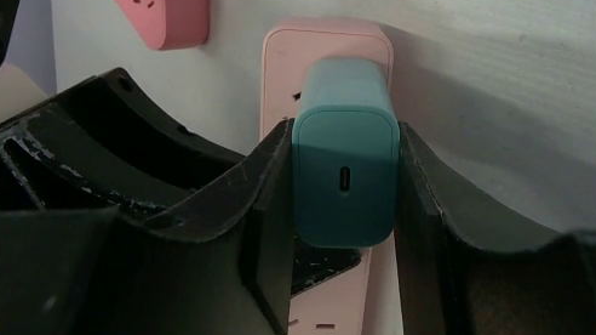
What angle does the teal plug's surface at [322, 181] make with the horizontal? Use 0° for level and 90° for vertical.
45 degrees
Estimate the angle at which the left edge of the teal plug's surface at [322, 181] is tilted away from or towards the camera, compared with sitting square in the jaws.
away by 1 degree
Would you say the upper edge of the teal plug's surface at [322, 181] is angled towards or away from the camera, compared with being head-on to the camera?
towards
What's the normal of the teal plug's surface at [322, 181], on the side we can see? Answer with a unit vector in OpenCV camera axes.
(-0.12, 0.40, -0.91)
